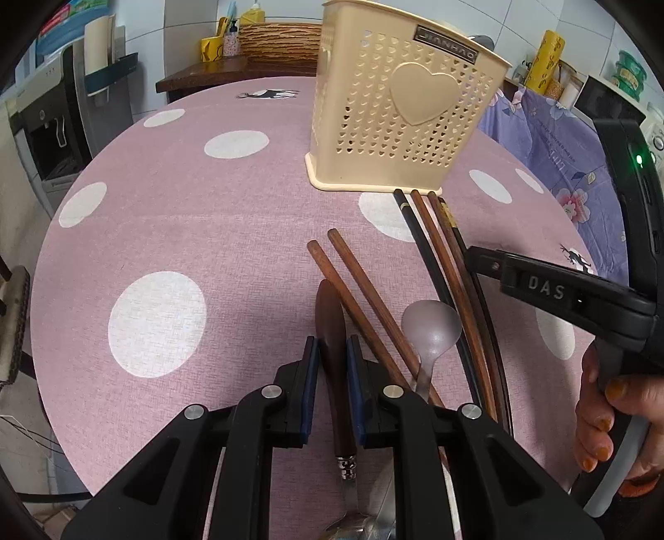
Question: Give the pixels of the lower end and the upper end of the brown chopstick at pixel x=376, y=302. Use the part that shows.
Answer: x=420, y=375 and x=330, y=229

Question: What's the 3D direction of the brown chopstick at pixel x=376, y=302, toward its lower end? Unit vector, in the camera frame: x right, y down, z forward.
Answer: (0.45, 0.77, -0.45)

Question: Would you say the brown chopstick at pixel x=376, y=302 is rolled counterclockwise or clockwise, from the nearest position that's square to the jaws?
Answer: counterclockwise

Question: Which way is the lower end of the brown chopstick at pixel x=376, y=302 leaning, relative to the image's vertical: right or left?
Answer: right

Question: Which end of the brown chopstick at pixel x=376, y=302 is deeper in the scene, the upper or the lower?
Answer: upper

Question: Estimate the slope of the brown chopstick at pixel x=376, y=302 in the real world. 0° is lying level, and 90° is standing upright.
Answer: 1 degree

